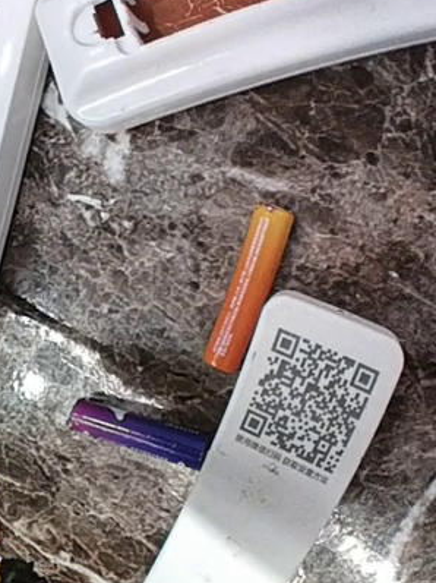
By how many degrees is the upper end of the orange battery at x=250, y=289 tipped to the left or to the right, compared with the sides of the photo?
19° to the right

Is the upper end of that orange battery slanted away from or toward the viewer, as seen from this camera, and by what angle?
6° toward the viewer

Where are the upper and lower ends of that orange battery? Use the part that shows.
x=275, y=207 and x=219, y=369

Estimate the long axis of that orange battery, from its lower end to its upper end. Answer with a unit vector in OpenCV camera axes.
[0.34, -0.93, -0.13]

